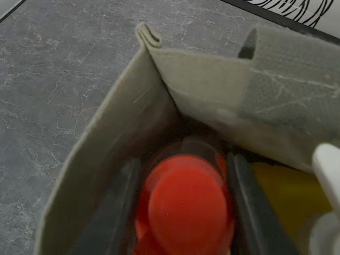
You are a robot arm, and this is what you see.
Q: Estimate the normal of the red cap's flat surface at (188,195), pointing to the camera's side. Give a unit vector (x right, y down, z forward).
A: (-0.02, 0.04, -1.00)
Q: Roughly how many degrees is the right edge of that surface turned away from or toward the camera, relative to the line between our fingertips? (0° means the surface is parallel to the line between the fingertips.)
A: away from the camera by 1 degree
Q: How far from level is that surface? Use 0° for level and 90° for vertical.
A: 19 degrees
